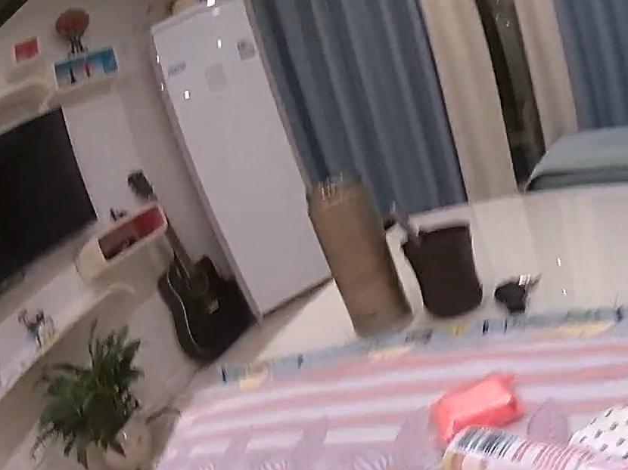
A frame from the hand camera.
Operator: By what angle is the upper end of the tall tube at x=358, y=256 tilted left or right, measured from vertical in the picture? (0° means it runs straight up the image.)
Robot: left by 19°
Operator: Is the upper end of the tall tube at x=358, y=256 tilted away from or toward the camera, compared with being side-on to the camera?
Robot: toward the camera
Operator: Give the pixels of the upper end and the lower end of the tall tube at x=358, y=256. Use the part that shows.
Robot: x=332, y=177 and x=385, y=334
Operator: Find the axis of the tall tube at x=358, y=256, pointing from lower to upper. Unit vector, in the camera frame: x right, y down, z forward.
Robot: x=-0.36, y=-0.92, z=-0.14
